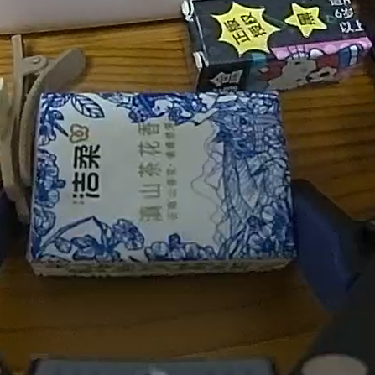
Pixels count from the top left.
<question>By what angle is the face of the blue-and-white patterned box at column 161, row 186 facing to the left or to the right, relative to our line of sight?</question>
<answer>3 degrees to the right</answer>
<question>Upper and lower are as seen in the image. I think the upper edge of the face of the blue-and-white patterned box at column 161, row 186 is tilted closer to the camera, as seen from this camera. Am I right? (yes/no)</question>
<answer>no</answer>
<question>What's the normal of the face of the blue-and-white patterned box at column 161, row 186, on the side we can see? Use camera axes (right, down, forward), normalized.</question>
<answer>x=0.08, y=-0.34, z=-0.94</answer>
